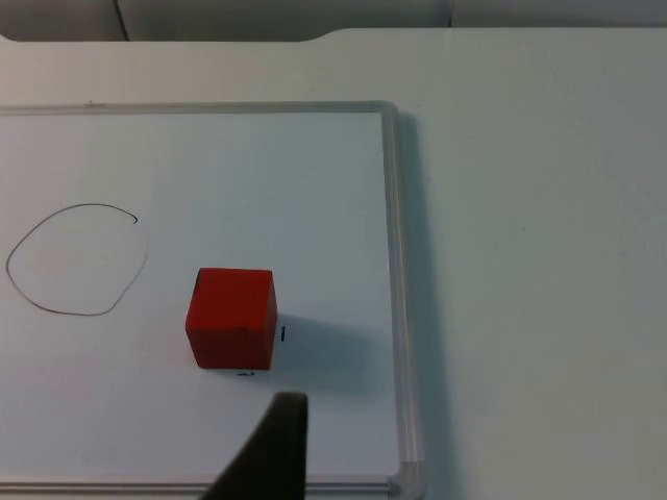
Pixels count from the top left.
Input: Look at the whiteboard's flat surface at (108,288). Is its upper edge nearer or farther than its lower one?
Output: farther
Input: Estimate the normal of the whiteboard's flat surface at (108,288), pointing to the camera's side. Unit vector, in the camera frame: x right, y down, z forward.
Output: x=-0.02, y=-0.67, z=-0.74
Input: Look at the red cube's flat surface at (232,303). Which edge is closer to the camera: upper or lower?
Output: lower
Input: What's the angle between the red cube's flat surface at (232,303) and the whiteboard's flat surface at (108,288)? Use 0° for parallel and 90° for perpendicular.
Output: 1°
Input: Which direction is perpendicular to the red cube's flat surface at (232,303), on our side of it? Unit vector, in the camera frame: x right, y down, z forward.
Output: x=-0.02, y=-0.66, z=-0.75
